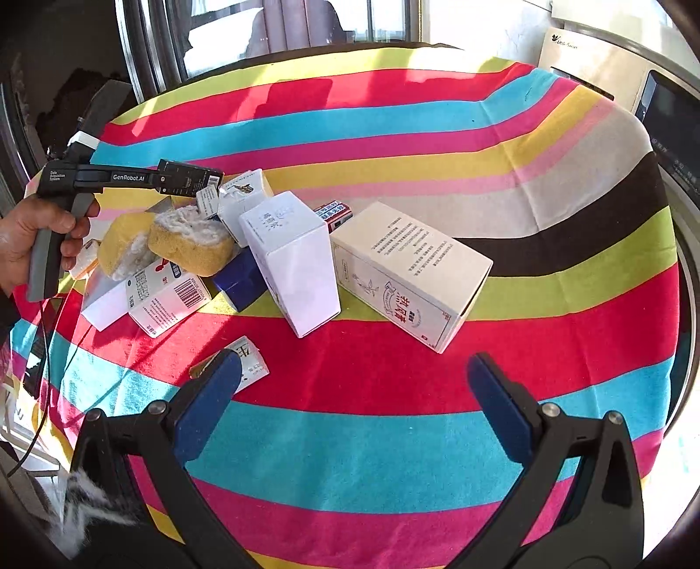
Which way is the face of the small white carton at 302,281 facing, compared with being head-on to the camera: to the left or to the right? right
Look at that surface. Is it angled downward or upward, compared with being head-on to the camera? down
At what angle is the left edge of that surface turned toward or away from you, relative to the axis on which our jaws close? toward by 33 degrees
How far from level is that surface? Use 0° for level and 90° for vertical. 88 degrees
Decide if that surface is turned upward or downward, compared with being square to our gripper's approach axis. down
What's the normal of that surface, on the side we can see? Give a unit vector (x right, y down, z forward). (0.54, 0.63, -0.56)
